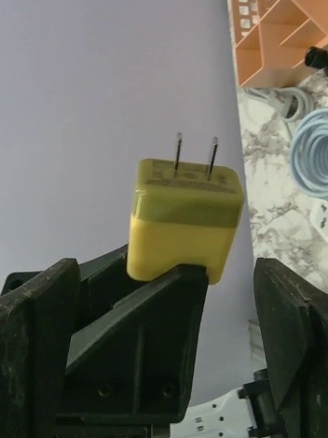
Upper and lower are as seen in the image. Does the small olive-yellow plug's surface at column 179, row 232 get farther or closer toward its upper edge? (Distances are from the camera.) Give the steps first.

Normal (right, down, forward): x=0.01, y=0.57, z=-0.82
Result: closer

